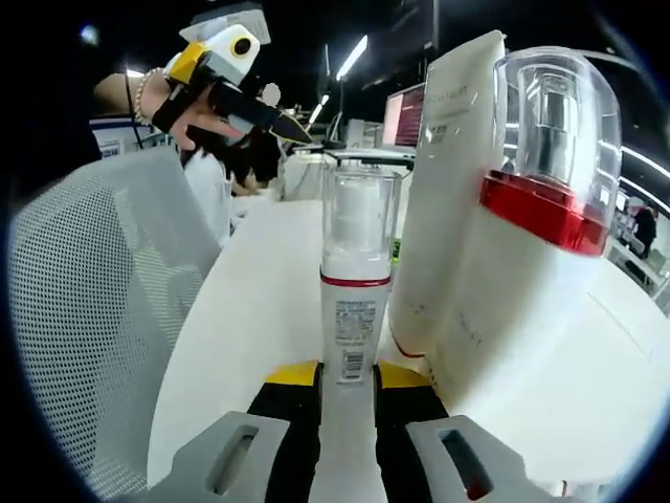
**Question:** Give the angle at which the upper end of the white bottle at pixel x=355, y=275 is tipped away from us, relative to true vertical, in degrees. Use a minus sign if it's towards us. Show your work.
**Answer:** Ends: upper x=361, y=168; lower x=347, y=382
Axis, lower to upper (right, down, forward): (0.02, -0.94, -0.35)
Up: (0.03, -0.90, -0.44)
Result: 6

